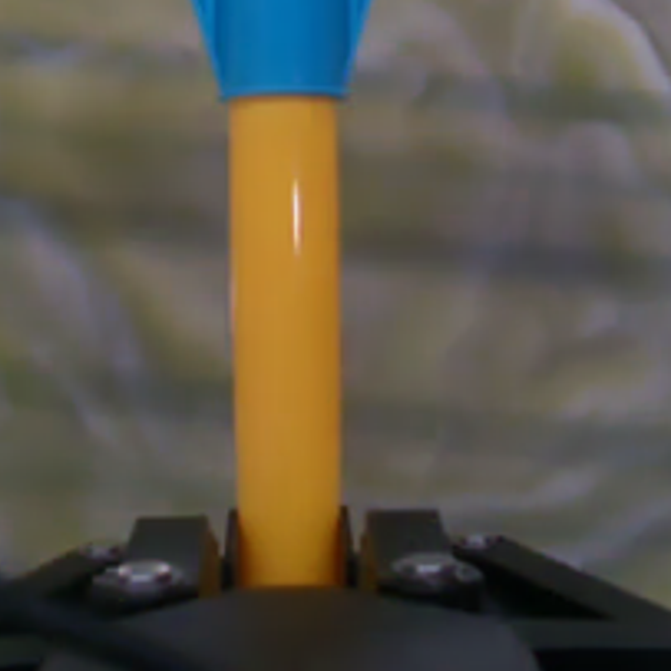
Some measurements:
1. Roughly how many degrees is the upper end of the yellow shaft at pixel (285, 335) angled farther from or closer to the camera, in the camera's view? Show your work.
Ends: upper (283, 97); lower (287, 586)
Axis, lower to upper (right, down, forward): x=-0.01, y=-1.00, z=-0.03
Result: Closer by 2 deg.
